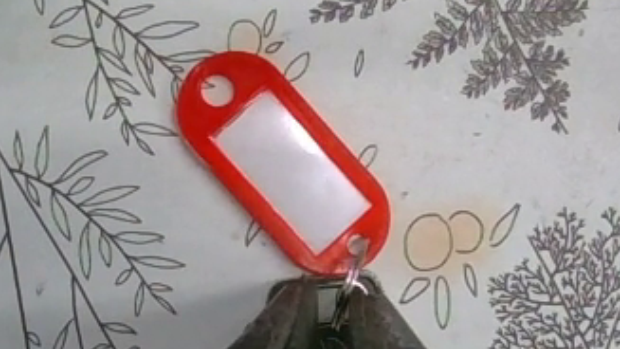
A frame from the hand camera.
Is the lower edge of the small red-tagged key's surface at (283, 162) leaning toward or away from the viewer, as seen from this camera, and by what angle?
3 deg toward the viewer
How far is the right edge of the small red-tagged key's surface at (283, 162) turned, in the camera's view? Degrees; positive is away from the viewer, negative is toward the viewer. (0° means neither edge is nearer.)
3
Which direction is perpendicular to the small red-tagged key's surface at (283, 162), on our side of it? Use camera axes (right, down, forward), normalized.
x=0.09, y=-0.03, z=-1.00
